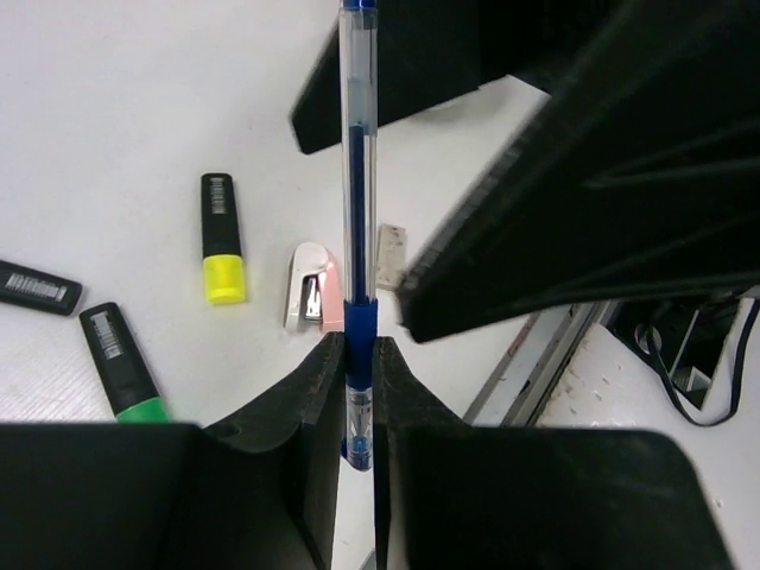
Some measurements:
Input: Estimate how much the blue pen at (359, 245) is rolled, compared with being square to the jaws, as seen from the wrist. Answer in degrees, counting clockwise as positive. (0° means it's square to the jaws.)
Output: 1
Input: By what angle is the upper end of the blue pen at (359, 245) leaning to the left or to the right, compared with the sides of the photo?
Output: 0 deg
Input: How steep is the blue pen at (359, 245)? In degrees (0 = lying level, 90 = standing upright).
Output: 42 deg
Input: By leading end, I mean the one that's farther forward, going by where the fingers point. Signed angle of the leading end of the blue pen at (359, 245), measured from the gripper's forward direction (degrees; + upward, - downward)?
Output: 62
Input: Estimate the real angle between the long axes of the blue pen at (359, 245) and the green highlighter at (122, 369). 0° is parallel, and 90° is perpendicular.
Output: 48 deg
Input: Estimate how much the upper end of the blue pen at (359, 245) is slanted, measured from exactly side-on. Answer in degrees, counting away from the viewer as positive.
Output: -21
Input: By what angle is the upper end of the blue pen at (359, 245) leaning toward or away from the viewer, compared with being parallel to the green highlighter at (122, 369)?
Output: Toward by 37 deg
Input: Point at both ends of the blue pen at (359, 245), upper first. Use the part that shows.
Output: (360, 0) and (359, 469)
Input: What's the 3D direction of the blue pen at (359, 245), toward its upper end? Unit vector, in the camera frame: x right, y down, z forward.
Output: (0.02, -0.93, -0.37)
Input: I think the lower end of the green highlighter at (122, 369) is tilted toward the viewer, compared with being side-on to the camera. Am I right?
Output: Yep
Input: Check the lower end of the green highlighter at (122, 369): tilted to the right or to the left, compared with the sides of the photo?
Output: Right
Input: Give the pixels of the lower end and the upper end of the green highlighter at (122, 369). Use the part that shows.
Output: (148, 430) and (96, 306)
